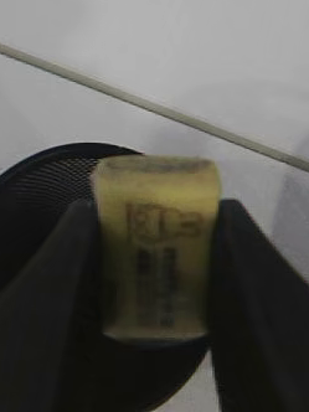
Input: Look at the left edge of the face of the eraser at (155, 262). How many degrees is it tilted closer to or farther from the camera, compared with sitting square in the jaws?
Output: 0 degrees.
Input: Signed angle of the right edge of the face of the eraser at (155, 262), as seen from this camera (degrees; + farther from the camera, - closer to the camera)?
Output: 2
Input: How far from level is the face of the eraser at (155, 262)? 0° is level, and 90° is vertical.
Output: 49 degrees.
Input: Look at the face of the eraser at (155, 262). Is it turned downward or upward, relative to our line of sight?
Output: Down.
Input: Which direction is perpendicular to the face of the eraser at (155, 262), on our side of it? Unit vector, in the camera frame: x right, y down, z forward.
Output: (0.02, 0.50, -0.86)
